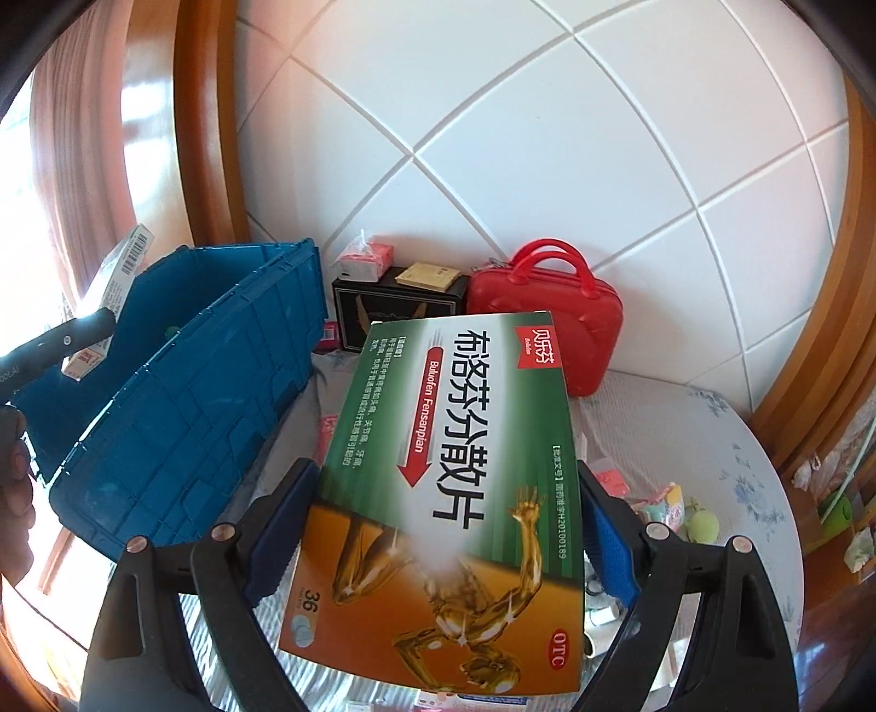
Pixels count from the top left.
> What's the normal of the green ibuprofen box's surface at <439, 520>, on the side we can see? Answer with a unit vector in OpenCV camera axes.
x=-0.12, y=-0.69, z=-0.71
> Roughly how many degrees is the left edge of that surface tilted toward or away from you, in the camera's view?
7 degrees away
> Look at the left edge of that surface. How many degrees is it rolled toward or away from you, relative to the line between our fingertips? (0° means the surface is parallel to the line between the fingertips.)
7 degrees away
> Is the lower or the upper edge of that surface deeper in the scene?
upper
